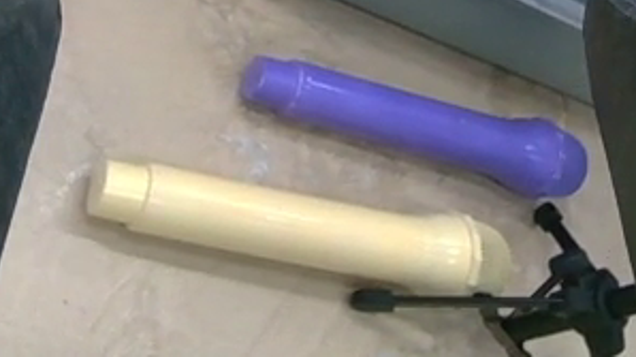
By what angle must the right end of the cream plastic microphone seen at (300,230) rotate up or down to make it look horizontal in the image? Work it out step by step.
Ends: right (513,274); left (88,186)
Result: Turn it up by 12 degrees.
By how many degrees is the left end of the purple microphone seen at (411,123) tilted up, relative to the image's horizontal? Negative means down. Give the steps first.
Ends: left (243,75); right (586,173)
Result: 16
